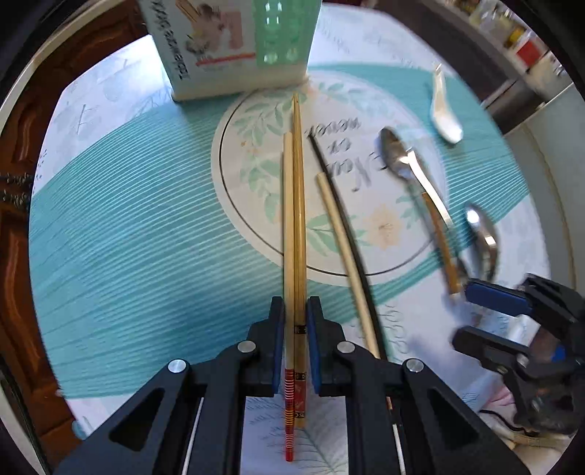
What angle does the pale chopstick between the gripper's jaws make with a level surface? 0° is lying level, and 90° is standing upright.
2 degrees
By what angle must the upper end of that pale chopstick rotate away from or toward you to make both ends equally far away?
turn it toward me by 15 degrees
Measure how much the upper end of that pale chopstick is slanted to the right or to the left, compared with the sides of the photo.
left by 1 degree
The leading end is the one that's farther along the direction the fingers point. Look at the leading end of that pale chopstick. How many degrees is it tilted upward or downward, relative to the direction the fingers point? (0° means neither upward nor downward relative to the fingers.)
up by 63 degrees
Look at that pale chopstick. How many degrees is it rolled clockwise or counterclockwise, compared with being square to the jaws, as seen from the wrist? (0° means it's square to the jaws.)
CCW by 1 degree
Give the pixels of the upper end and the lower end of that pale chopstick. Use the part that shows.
(296, 92) and (300, 427)
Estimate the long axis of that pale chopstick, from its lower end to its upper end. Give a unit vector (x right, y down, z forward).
(-0.01, -0.97, 0.24)
